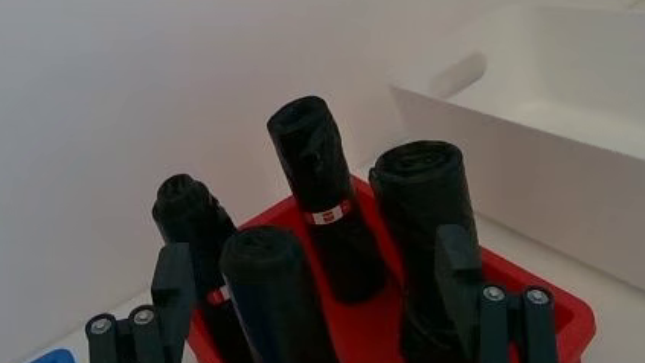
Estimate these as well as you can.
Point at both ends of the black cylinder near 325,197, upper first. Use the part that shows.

291,101 and 361,300

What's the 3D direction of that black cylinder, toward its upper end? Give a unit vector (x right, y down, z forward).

[-0.28, -0.79, -0.55]

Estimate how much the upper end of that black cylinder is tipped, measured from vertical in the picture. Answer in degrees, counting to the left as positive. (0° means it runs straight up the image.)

19

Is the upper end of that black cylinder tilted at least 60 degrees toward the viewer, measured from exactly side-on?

no

